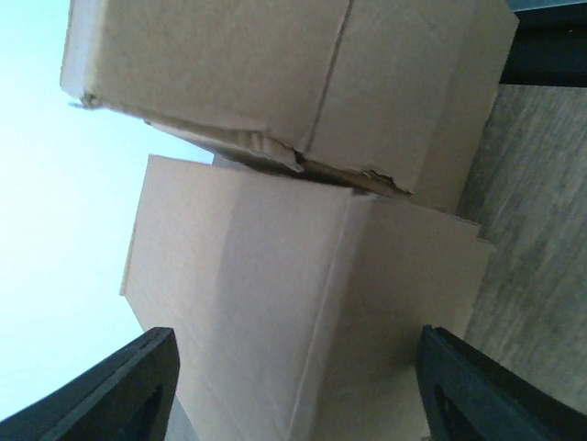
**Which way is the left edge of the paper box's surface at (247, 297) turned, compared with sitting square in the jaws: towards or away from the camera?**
Away from the camera

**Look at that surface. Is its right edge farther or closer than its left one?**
Closer

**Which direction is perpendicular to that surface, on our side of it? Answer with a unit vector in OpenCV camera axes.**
[-0.79, -0.14, -0.59]

